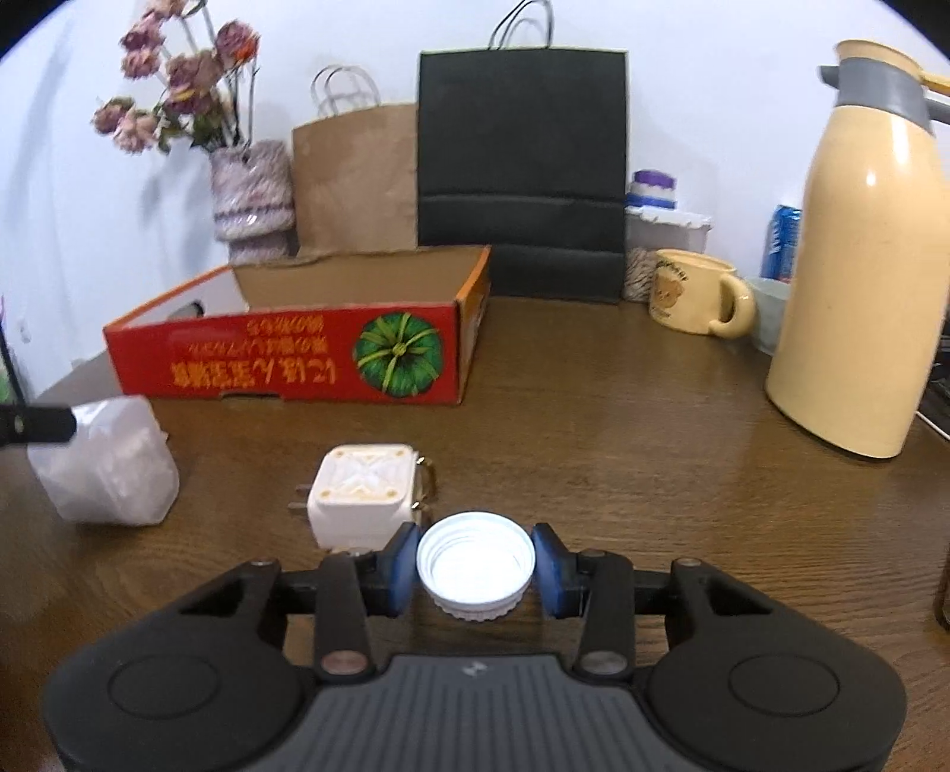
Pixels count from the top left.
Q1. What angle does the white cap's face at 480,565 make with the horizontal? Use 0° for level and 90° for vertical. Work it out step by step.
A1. Normal (right, down, forward): x=0.02, y=-0.64, z=-0.77
Up: x=-0.01, y=-0.89, z=-0.45
Result: 24°

